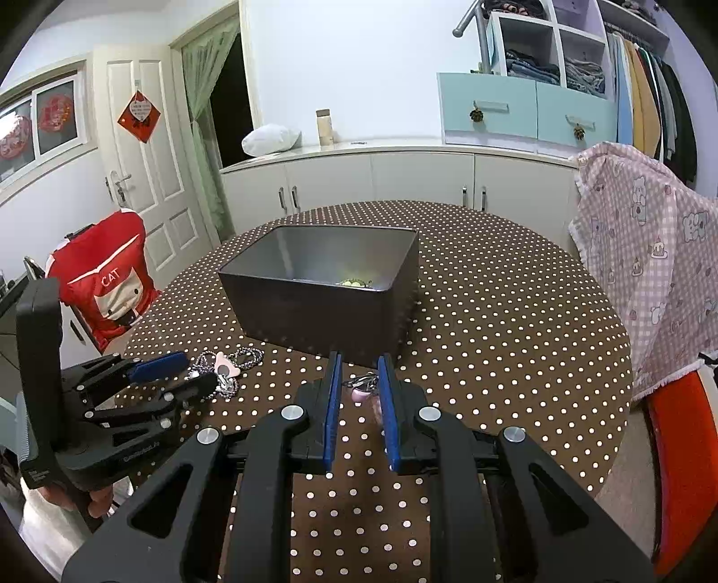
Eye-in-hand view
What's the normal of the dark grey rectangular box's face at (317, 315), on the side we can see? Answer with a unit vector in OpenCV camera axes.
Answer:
[-0.33, 0.56, -0.76]
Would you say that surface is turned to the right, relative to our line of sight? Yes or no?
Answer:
No
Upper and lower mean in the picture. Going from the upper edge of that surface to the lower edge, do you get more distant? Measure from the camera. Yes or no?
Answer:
Yes
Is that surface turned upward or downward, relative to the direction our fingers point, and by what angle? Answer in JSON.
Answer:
{"direction": "down", "degrees": 22}
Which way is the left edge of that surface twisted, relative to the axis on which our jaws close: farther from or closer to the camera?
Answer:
Farther
